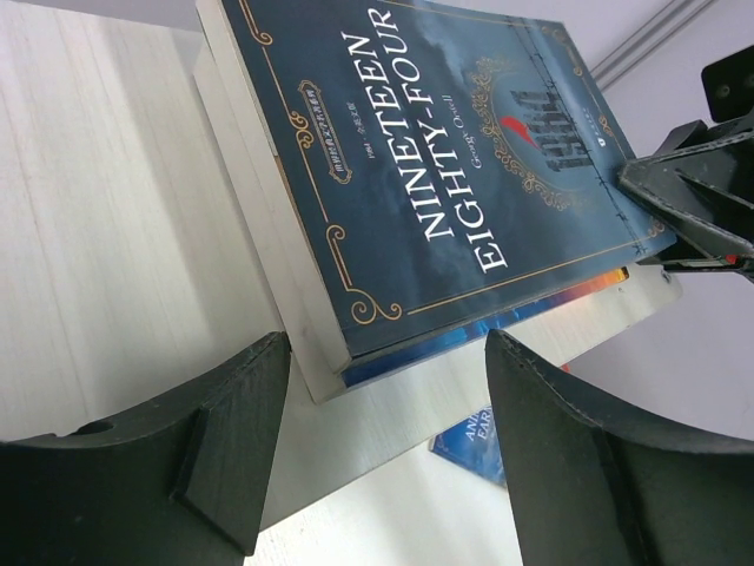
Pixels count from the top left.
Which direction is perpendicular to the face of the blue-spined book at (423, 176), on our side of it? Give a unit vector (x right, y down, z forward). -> [0.50, -0.33, -0.80]
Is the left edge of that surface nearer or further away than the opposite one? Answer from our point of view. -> nearer
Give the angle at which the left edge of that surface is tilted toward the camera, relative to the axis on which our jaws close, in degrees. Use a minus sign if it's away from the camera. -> 32
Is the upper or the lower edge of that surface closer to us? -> the lower edge
